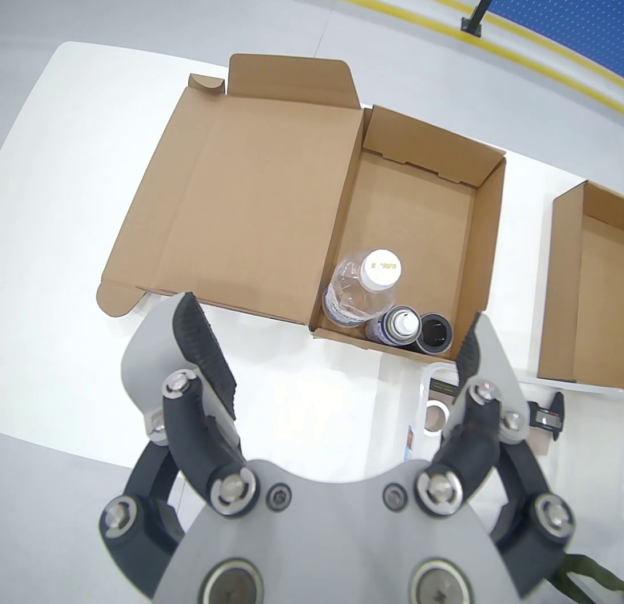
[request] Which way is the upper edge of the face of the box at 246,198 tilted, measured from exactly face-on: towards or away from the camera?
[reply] away
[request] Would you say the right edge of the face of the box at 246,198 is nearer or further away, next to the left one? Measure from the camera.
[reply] nearer
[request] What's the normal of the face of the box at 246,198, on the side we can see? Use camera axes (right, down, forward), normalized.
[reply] [-0.16, -0.21, -0.96]
